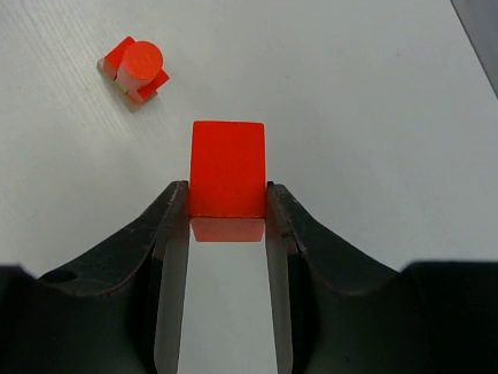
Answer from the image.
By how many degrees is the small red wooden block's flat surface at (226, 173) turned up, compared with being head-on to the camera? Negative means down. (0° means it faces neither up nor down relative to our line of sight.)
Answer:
16
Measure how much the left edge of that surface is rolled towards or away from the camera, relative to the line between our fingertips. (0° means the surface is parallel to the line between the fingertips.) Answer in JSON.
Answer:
{"direction": "towards", "degrees": 5}
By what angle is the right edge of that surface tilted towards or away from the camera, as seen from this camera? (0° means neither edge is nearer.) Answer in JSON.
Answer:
{"direction": "away", "degrees": 4}
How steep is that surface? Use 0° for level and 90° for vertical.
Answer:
24 degrees.
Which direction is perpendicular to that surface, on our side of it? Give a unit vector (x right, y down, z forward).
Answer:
(0.11, -0.24, -0.96)
